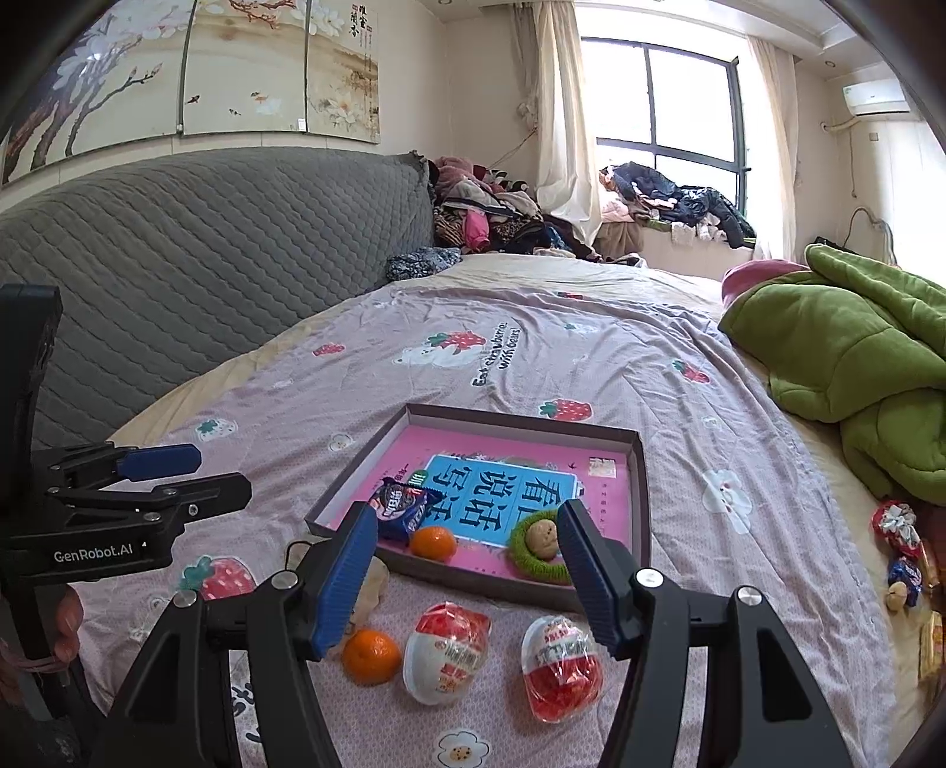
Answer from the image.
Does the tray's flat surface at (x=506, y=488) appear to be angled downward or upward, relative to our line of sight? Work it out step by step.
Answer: Normal (right, down, forward): [-0.05, -0.89, -0.46]
Result: up
